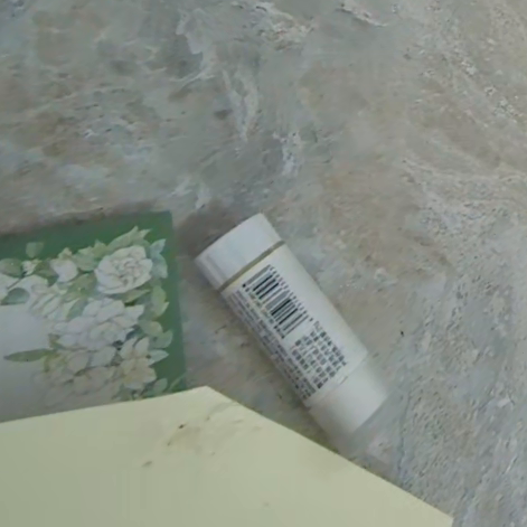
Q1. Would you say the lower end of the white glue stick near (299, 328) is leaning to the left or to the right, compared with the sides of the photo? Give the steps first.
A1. Ends: lower (368, 427); upper (231, 229)
Result: Right.

